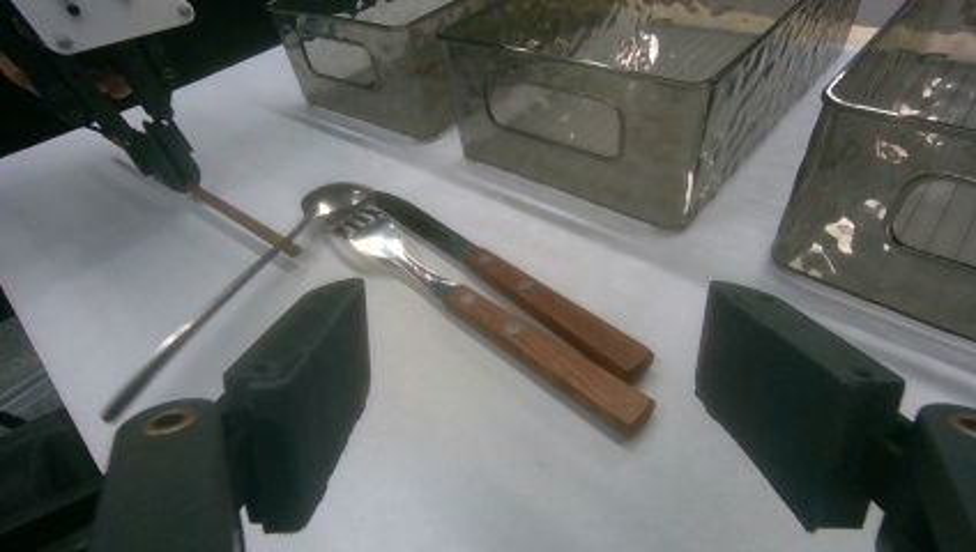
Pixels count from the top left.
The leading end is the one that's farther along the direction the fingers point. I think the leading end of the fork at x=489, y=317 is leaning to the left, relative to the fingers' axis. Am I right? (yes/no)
yes
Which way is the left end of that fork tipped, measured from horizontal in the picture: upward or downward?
up
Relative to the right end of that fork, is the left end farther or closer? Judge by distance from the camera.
farther
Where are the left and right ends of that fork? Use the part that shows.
x=340, y=212 and x=643, y=424
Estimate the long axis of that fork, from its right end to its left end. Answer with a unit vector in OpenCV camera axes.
[-0.68, -0.43, 0.60]
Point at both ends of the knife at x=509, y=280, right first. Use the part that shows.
x=645, y=370 and x=375, y=193
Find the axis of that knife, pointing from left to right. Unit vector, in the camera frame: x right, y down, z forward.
[0.65, 0.44, -0.62]
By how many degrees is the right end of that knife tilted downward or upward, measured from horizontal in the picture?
33° down
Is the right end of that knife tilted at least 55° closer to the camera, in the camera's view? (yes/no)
no
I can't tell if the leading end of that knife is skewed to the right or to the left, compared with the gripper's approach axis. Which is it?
left
